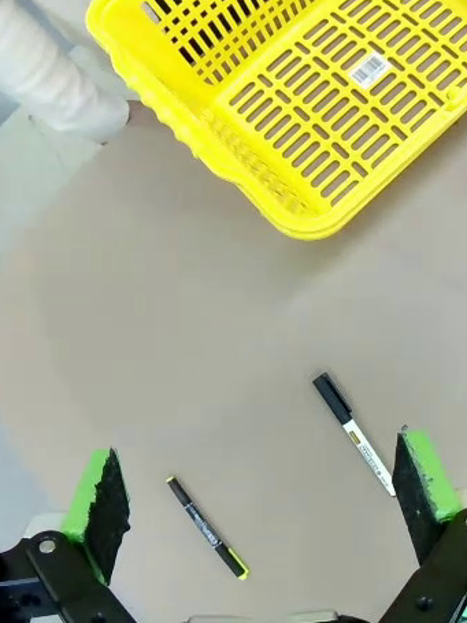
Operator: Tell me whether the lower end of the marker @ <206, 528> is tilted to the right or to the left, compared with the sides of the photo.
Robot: To the right
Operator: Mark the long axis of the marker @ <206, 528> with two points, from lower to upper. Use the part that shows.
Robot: <245, 578> and <168, 477>
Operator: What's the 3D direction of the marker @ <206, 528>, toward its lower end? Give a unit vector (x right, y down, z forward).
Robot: (0.59, 0.79, -0.18)
